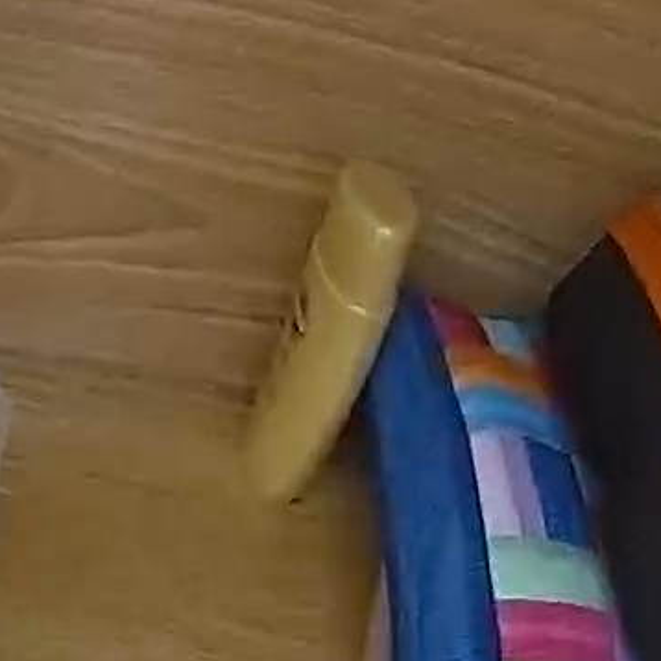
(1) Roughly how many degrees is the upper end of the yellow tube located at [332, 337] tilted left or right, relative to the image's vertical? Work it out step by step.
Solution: Ends: upper [388, 170]; lower [264, 500]
Result: 21° right
